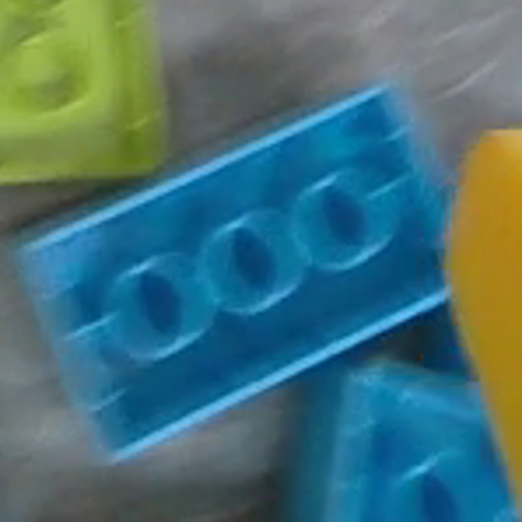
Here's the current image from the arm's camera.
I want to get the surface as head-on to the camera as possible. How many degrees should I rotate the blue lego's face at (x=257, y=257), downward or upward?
turn it 3 degrees upward
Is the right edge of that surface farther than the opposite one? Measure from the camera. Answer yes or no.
yes
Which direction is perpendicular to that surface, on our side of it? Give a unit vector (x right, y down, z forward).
(0.33, 0.05, -0.94)
